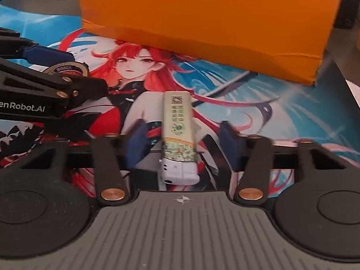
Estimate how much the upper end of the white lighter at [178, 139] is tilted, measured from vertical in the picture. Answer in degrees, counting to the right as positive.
-2
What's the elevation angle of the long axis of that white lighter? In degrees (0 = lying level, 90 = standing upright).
7°
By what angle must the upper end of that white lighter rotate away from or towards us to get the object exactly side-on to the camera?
turn it towards us by 47°
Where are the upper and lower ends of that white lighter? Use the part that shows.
[176, 91] and [180, 186]
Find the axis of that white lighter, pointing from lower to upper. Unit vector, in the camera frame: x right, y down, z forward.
x=-0.03, y=-0.70, z=0.71
